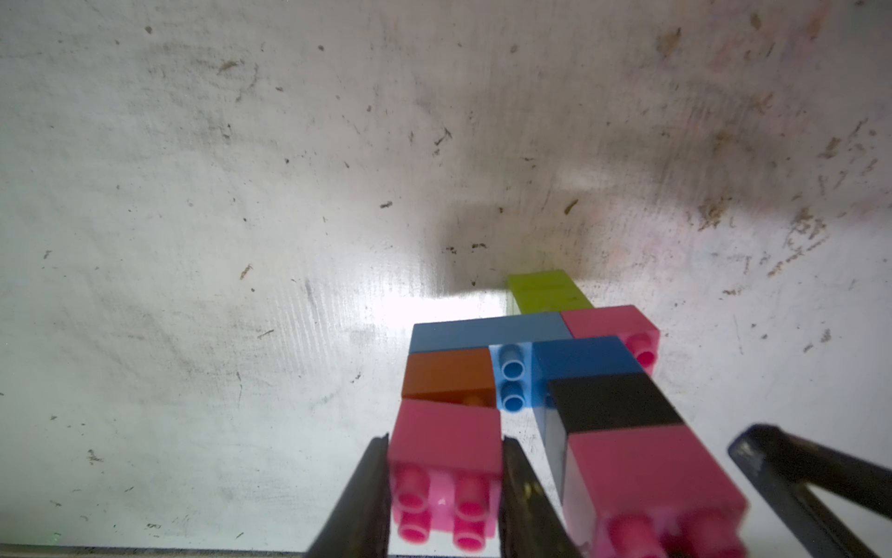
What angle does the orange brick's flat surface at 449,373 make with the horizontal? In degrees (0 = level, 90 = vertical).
86°
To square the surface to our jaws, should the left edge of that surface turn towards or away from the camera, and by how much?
turn it towards the camera by 6°
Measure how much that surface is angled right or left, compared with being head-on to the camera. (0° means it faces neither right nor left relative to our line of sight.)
left by 8°
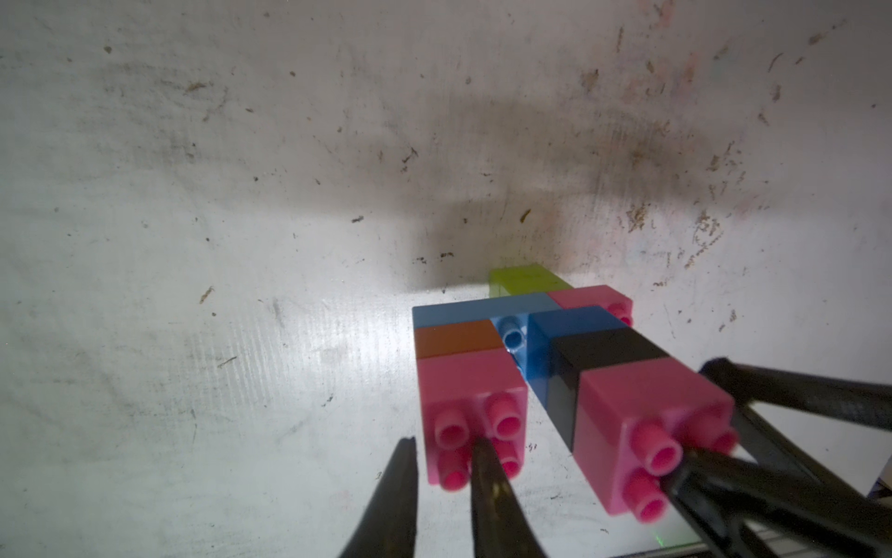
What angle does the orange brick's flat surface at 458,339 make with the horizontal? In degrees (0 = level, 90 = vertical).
88°
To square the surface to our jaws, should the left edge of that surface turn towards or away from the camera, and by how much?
turn it towards the camera by 4°
